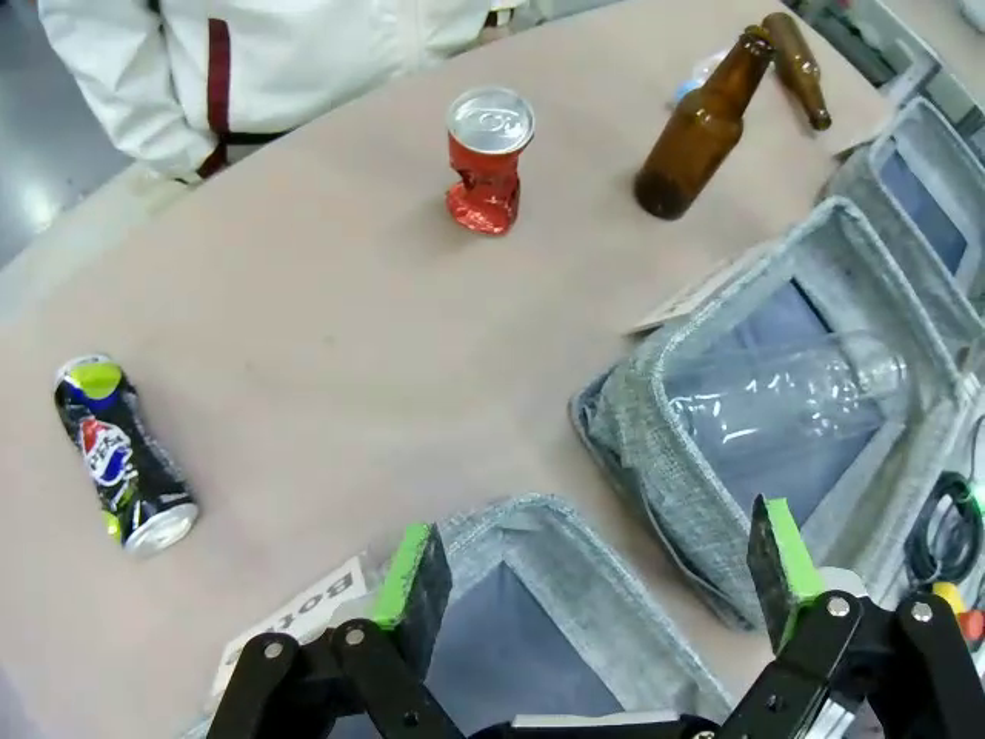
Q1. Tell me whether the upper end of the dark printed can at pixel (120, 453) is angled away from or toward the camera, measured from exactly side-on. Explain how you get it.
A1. Ends: upper (79, 357); lower (168, 546)
Axis, lower to upper (right, down, forward): x=-0.61, y=-0.77, z=0.18
Result: Away

